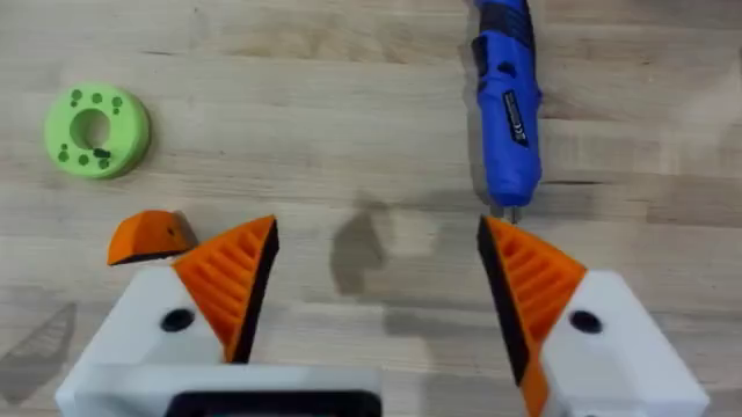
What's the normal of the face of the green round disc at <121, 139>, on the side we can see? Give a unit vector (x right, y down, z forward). x=-0.04, y=-0.04, z=-1.00
